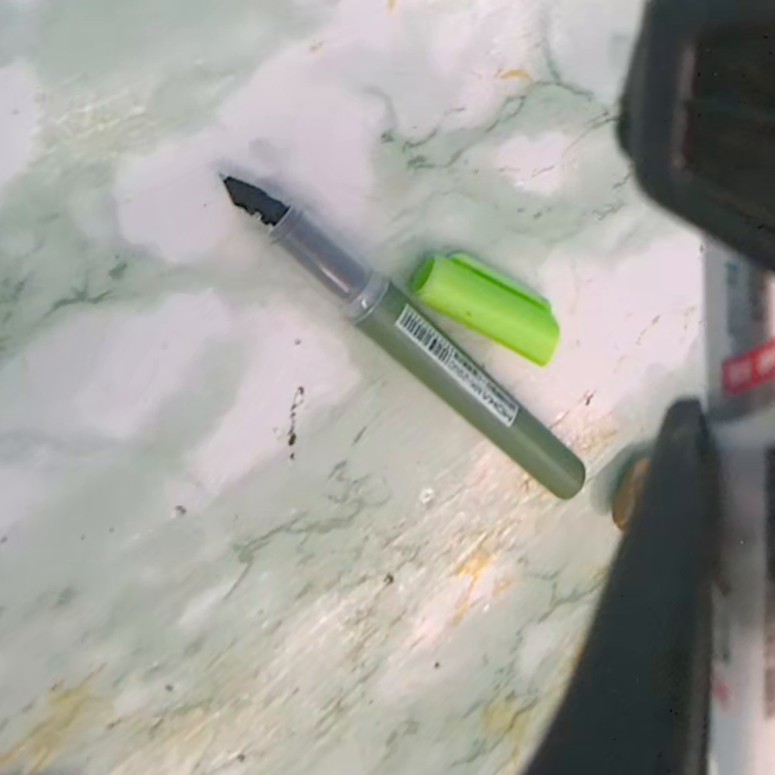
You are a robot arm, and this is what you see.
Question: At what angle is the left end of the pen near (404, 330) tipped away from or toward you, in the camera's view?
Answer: 23 deg toward me

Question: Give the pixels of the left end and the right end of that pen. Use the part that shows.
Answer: (228, 171) and (580, 488)

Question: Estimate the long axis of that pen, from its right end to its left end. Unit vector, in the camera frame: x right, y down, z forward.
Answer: (-0.72, -0.58, -0.39)

